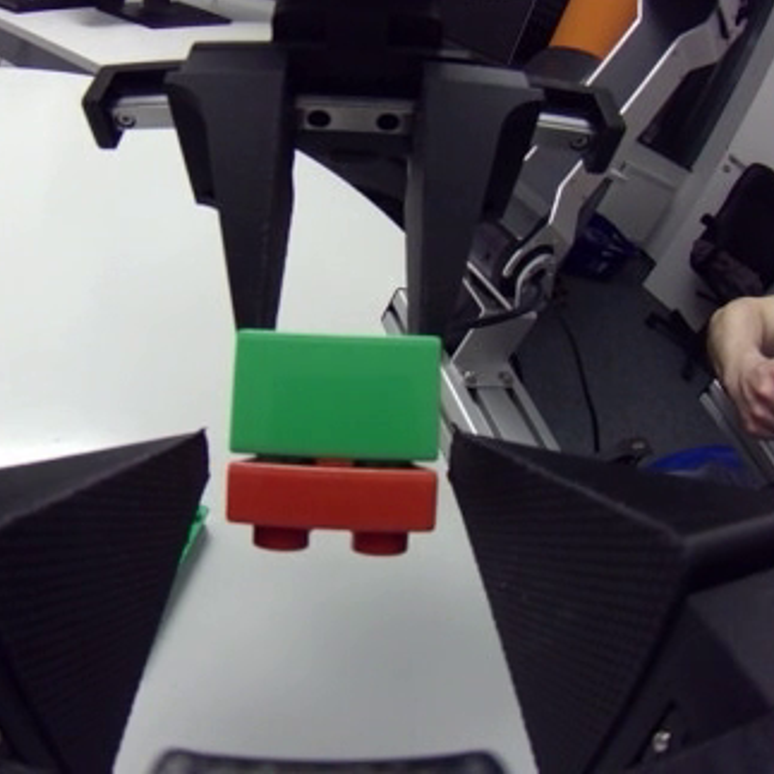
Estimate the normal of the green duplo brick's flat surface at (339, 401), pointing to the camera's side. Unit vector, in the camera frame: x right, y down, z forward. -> x=0.07, y=-0.03, z=-1.00
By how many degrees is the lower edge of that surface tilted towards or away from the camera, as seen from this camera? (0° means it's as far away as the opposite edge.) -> 0°
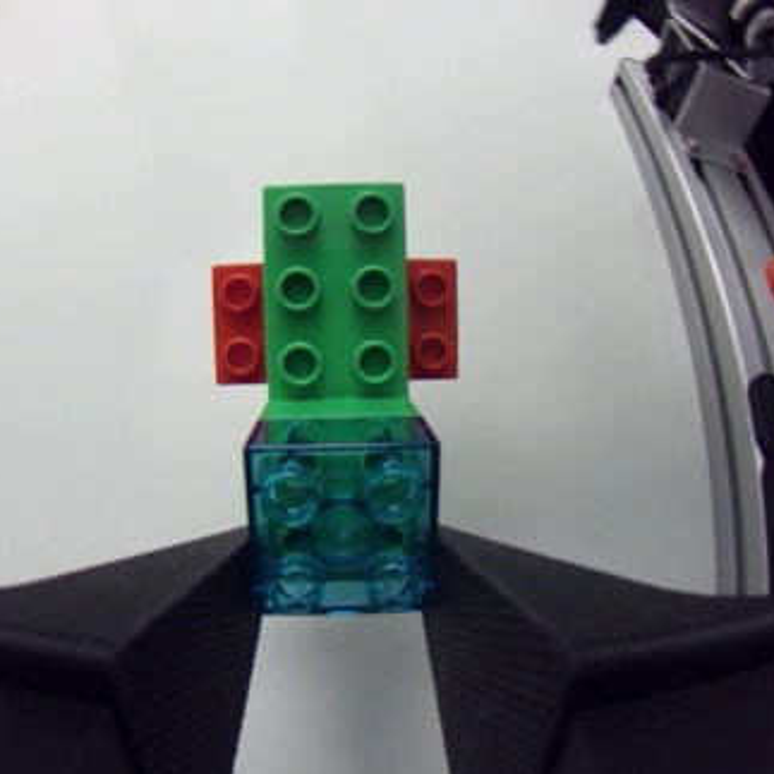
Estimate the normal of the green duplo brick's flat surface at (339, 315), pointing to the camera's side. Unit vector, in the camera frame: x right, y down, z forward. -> x=0.05, y=0.06, z=-1.00
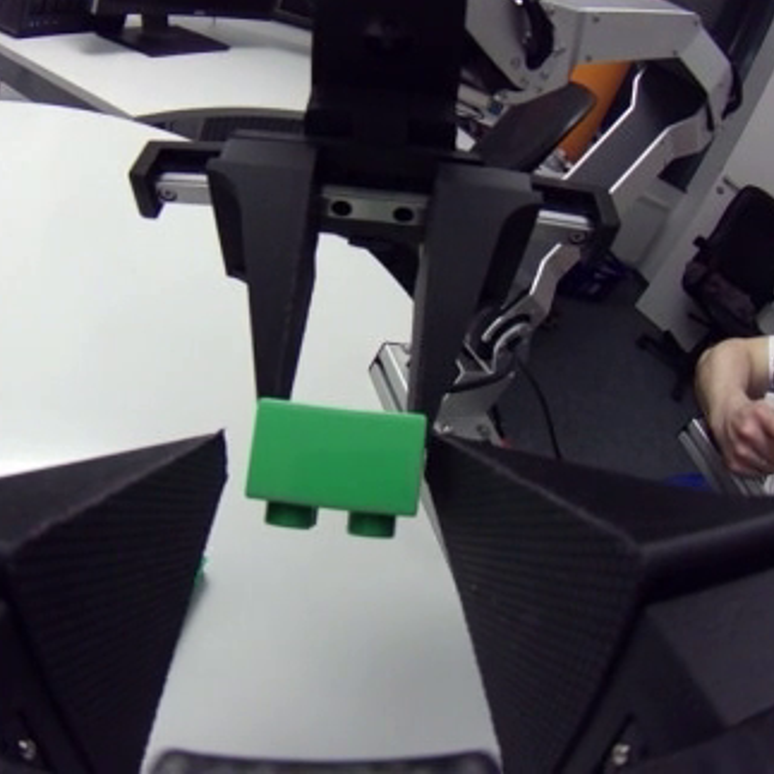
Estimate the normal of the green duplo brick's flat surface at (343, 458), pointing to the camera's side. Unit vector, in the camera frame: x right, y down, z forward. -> x=0.04, y=-0.16, z=-0.99
